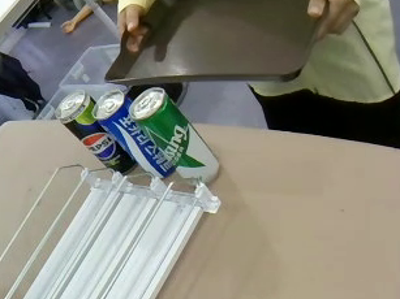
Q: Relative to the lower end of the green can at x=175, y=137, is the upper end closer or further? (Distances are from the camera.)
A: closer
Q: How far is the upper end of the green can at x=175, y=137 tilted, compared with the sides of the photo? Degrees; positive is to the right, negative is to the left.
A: -40
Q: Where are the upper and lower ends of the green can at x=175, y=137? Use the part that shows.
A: x=139, y=95 and x=210, y=181
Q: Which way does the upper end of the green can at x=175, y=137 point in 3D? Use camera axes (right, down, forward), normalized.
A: (-0.54, -0.70, -0.47)
